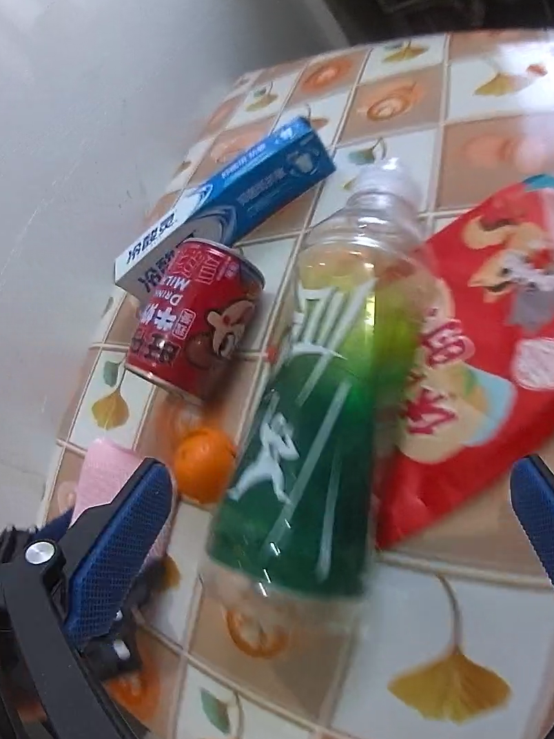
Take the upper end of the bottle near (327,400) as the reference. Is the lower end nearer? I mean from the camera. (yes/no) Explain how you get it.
Ends: lower (268,641); upper (389,158)
Axis, upper to lower (right, down, forward): x=-0.28, y=0.90, z=-0.34
Result: Yes
